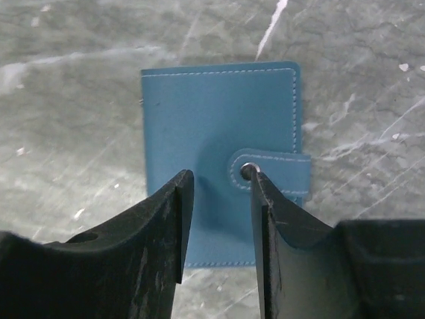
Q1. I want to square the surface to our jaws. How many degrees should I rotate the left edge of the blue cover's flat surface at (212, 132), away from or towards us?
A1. turn it towards us by 3 degrees

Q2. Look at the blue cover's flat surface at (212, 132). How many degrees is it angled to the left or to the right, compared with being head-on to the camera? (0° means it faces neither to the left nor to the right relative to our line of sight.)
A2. to the left by 7 degrees

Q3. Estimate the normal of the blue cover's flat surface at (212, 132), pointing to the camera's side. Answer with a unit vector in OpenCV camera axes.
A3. [-0.12, 0.20, -0.97]

